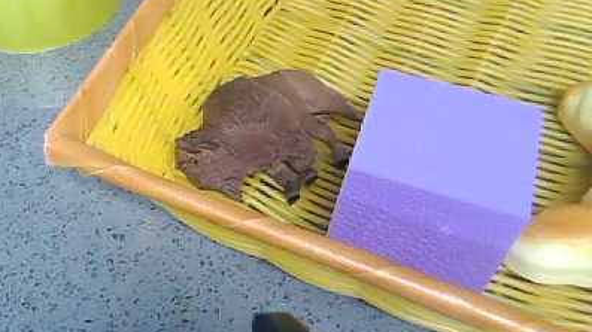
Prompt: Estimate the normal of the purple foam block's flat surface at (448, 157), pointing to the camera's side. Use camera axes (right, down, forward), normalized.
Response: [0.15, -0.66, -0.74]

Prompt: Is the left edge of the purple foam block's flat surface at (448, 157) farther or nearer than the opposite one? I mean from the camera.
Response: Nearer

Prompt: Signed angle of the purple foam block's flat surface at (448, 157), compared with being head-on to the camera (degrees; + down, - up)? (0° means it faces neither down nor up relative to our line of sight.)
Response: -44

